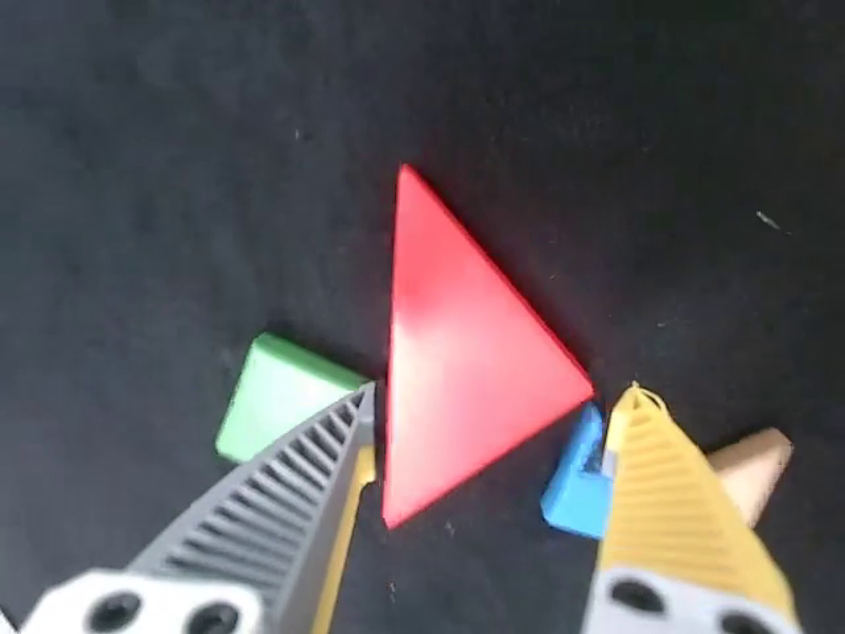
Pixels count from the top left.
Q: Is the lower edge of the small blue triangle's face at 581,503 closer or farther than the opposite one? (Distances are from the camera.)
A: farther
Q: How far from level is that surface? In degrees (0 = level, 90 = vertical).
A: 6 degrees
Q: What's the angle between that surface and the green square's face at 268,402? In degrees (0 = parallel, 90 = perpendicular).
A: 4 degrees
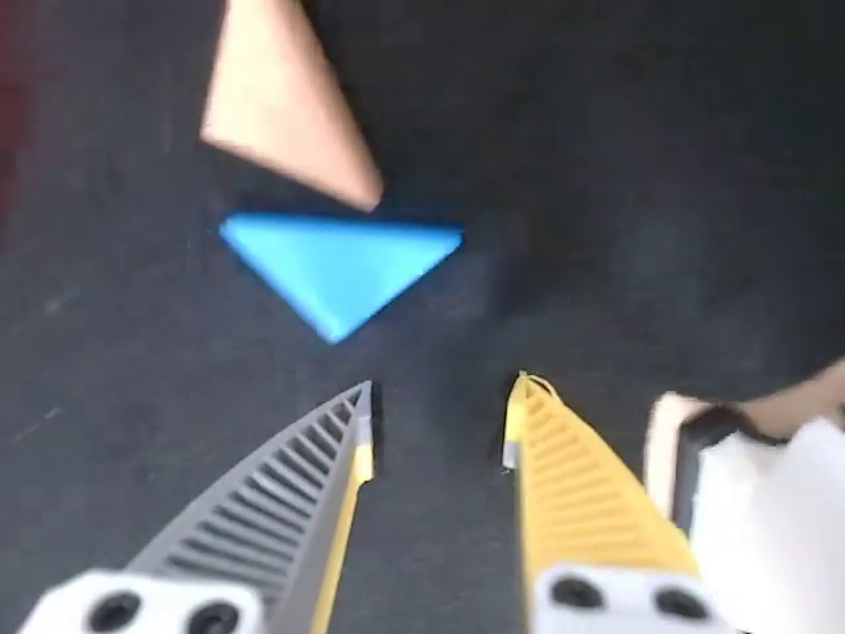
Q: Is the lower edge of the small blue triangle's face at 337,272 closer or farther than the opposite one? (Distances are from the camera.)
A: farther
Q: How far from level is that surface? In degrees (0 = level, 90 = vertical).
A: 4 degrees
